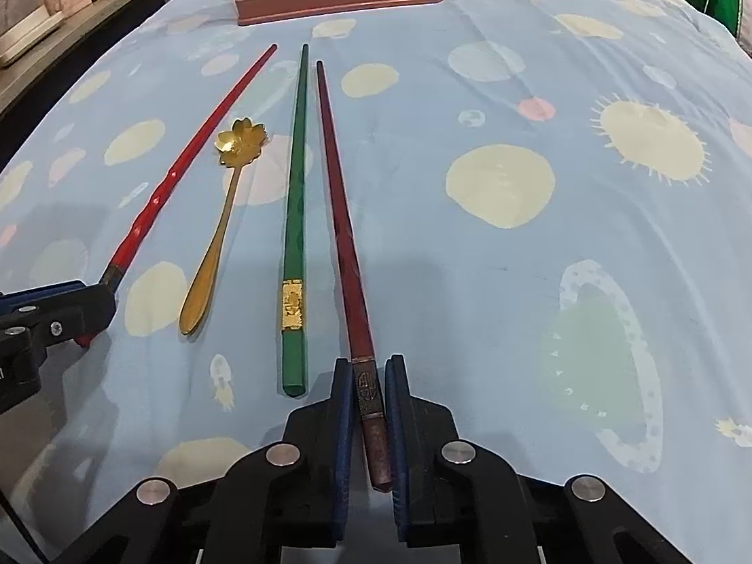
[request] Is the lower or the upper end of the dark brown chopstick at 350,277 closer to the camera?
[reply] The lower end
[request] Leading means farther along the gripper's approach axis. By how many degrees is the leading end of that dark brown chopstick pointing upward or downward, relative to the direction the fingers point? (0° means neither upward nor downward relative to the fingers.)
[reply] 37° upward
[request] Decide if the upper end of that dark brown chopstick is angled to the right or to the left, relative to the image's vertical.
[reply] To the left
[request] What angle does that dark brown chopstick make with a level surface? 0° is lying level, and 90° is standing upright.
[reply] 2°
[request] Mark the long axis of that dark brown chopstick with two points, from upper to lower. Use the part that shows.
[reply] 319,61 and 384,493
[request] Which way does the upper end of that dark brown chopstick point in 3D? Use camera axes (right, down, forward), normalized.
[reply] [-0.16, -0.80, 0.58]
